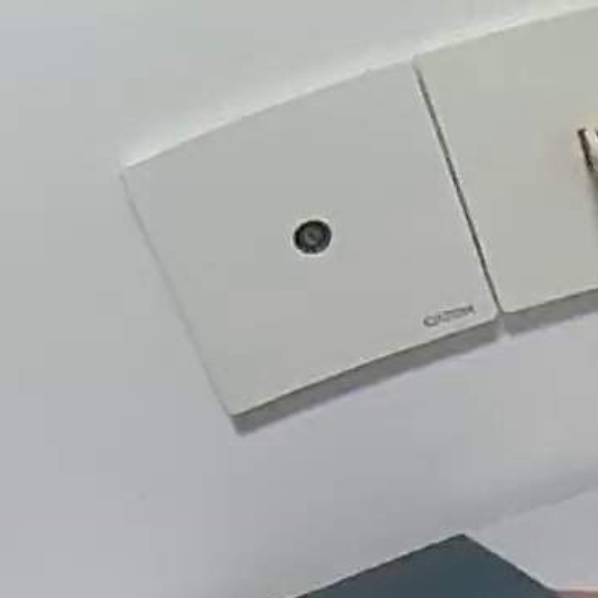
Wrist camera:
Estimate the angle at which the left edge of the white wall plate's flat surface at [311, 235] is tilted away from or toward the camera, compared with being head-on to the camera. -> Away from the camera by 4 degrees
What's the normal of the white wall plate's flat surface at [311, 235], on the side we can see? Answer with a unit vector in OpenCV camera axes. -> (-0.08, 0.15, -0.99)
